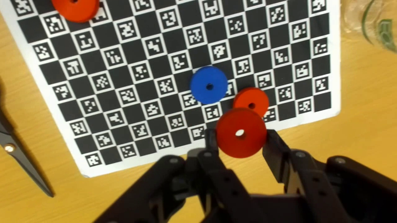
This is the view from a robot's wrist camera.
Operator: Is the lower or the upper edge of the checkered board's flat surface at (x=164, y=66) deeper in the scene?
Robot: lower
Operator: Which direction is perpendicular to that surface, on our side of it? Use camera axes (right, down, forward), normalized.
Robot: [0.07, 0.34, -0.94]
